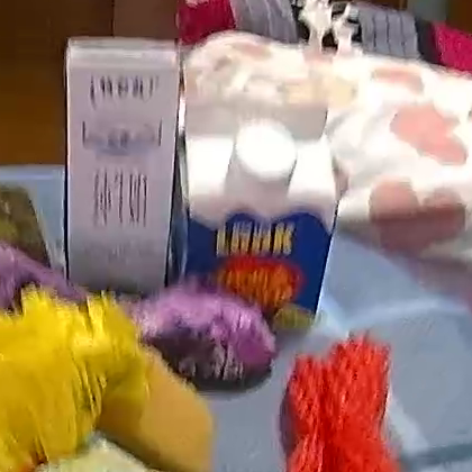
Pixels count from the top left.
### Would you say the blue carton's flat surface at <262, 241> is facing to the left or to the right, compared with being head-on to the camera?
to the right

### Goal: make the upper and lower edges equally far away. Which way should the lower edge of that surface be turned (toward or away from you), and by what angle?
turn it toward me by 34 deg

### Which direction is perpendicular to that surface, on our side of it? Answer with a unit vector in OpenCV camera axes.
x=0.18, y=0.53, z=-0.83

